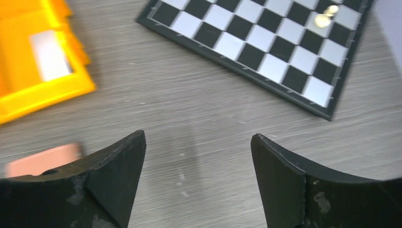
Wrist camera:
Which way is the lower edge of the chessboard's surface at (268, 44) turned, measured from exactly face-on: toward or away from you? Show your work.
Normal (right, down, forward): [0.06, -0.23, -0.97]
Result: toward
